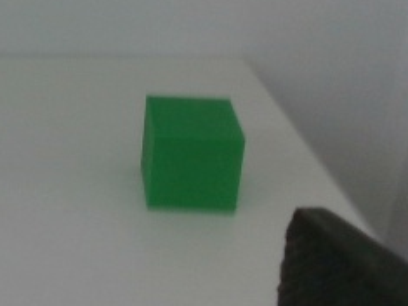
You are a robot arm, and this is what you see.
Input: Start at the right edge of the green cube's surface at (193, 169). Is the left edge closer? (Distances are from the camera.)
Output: Yes.
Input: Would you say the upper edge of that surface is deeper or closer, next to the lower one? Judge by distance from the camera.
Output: Closer.
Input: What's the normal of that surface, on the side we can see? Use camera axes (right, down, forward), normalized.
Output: x=0.15, y=0.56, z=-0.82
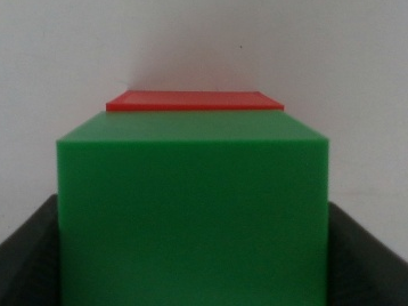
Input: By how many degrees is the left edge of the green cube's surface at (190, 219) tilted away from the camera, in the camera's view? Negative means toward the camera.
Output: -3
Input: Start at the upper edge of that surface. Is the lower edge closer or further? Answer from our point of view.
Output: Further.
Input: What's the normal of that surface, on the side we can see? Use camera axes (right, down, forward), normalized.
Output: x=0.08, y=0.18, z=-0.98
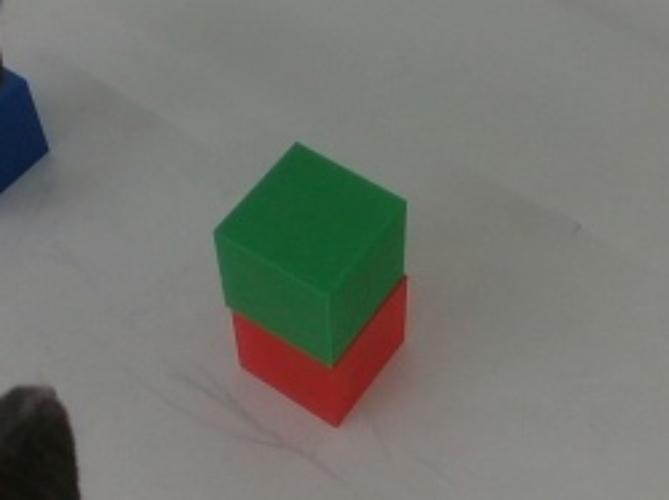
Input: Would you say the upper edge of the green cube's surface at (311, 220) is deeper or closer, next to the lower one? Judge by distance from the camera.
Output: Deeper.
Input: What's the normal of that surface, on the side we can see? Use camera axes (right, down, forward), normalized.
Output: x=-0.02, y=-0.51, z=-0.86
